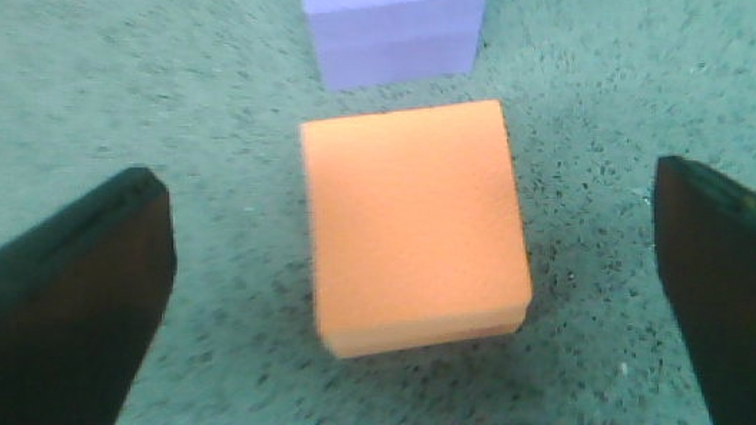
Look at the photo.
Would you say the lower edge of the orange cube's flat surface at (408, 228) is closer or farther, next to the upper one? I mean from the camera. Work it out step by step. Normal (right, down, forward): (-0.05, -0.24, -0.97)
Result: Closer.
